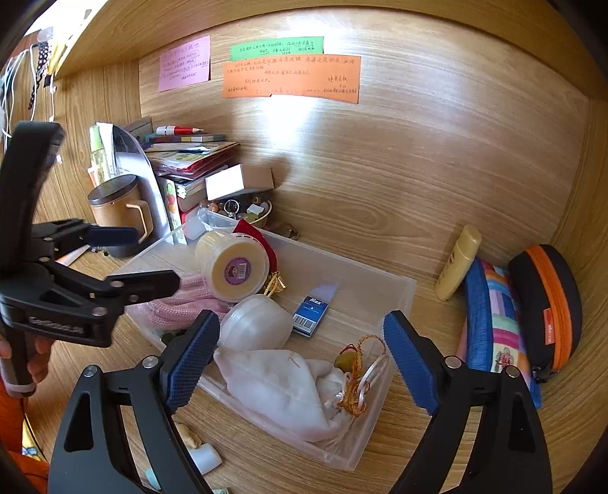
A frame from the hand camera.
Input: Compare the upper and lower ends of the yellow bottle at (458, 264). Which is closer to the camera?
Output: upper
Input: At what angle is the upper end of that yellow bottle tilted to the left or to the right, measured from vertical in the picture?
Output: 28 degrees right
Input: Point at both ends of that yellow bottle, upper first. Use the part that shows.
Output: (475, 227) and (438, 299)
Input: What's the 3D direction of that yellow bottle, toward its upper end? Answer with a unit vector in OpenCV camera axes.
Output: x=0.05, y=-0.80, z=-0.60
